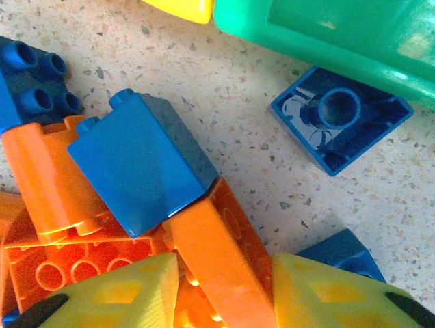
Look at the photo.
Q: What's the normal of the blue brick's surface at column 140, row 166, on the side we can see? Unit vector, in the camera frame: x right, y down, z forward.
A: x=-0.13, y=0.15, z=-0.98
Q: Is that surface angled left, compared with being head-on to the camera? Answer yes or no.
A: yes
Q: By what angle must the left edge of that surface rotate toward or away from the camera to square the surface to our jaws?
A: turn it 6 degrees toward the camera
